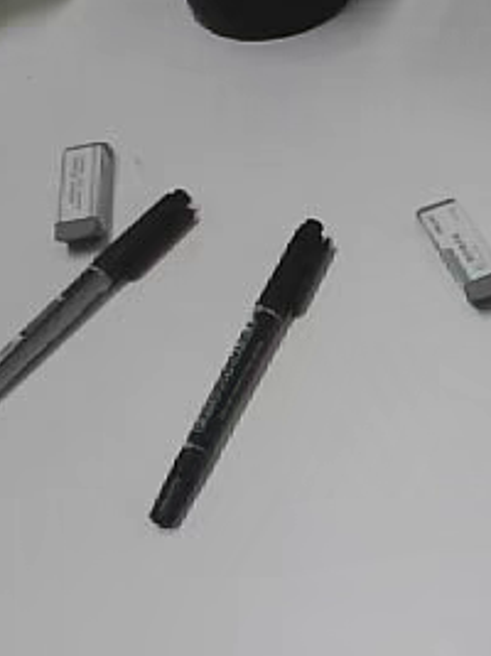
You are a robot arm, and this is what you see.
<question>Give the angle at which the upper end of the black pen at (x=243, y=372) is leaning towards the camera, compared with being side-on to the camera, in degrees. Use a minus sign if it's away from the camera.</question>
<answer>-30</answer>
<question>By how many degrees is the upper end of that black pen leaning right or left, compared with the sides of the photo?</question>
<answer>29° right</answer>
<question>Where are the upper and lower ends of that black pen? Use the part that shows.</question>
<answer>(x=323, y=225) and (x=158, y=526)</answer>
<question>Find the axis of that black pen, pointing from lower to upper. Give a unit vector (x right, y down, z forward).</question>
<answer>(0.40, -0.75, 0.52)</answer>
